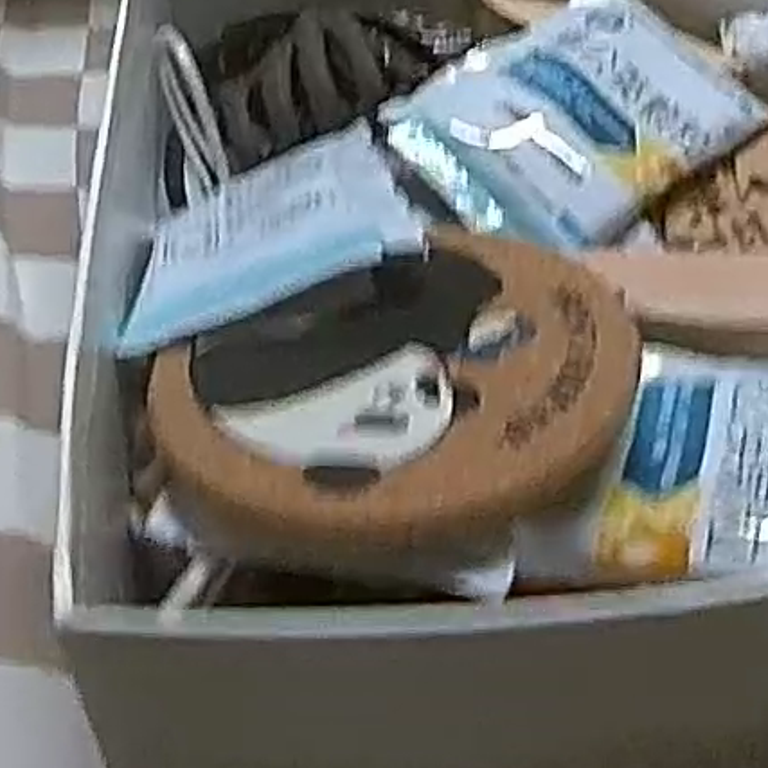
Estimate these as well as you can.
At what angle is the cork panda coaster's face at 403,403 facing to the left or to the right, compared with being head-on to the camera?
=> To the left by 7 degrees.
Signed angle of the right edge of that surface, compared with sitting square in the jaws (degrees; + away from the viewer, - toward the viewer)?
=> -7
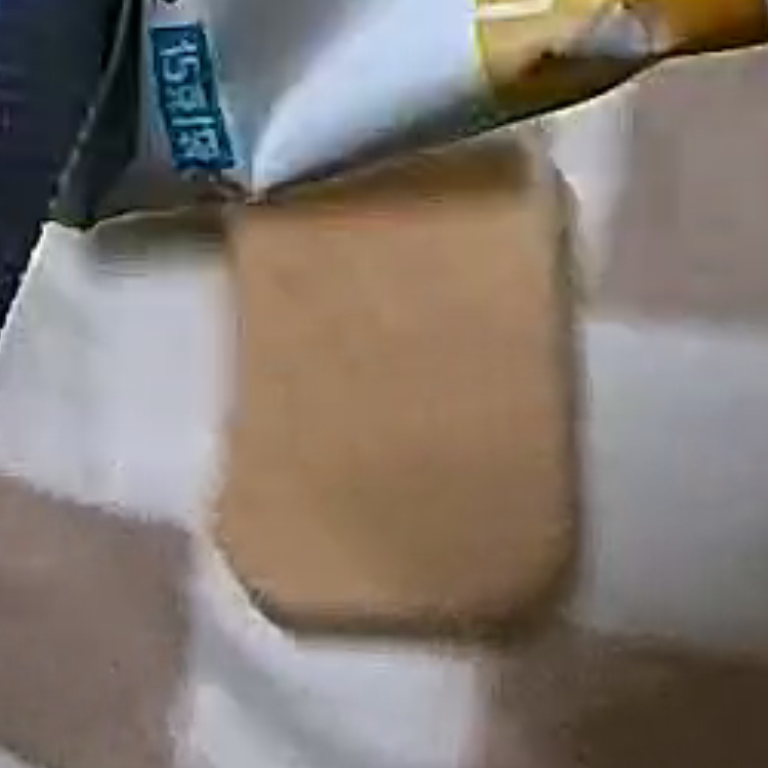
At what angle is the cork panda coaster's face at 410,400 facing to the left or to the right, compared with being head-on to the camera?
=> To the left by 25 degrees.
